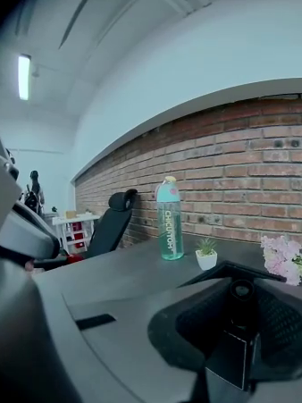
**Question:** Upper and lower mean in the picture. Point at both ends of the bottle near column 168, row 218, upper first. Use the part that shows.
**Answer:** column 167, row 176 and column 172, row 259

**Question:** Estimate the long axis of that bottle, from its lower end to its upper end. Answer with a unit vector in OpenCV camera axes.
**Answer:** (-0.03, -1.00, 0.02)

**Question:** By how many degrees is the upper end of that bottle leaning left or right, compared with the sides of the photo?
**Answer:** 4° left.

